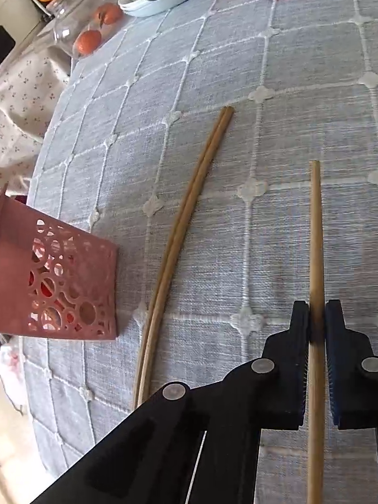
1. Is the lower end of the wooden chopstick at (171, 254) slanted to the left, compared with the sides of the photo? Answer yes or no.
Yes.
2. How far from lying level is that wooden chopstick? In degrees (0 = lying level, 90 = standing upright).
1 degree.
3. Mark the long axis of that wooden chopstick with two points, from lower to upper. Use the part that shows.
(139, 409) and (230, 106)
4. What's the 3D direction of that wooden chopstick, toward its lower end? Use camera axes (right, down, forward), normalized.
x=-0.31, y=0.95, z=-0.02
